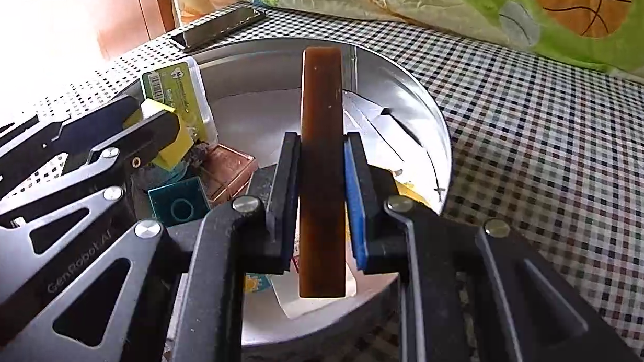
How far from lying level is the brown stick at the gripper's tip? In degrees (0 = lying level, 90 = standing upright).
33 degrees.
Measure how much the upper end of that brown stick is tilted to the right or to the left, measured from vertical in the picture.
0 degrees.
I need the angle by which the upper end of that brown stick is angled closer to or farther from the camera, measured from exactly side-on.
Farther from the camera by 8 degrees.
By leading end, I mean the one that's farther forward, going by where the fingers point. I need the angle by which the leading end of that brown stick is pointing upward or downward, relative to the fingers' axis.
Upward by 48 degrees.
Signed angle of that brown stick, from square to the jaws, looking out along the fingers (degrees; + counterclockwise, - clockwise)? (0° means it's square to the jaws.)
0
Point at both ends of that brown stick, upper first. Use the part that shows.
x=322, y=47 and x=323, y=297
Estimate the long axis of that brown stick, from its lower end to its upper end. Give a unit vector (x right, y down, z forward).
[0.00, -1.00, 0.10]
